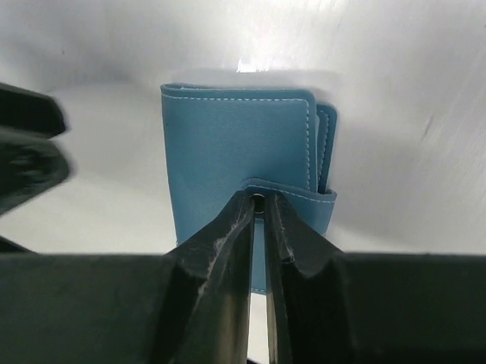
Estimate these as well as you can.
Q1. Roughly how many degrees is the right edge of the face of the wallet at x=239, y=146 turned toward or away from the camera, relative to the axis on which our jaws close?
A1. 19 deg toward

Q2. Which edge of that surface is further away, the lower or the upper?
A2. lower

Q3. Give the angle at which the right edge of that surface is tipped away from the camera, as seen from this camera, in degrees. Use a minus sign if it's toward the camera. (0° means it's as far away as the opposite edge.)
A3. -25

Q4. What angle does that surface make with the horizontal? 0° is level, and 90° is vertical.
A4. 3 deg

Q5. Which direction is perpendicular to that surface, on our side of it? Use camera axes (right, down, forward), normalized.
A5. x=-0.38, y=0.46, z=-0.80

